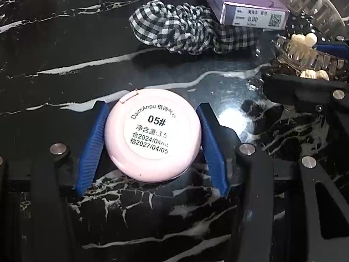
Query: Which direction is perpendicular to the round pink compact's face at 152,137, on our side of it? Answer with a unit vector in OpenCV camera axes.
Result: [0.15, -0.23, -0.96]
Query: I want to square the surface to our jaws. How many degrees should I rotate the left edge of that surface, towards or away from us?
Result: Turn it 2 deg away from us
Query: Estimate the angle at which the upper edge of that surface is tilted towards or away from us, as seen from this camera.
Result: 11 deg away from us
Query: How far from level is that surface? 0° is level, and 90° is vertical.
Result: 2 deg
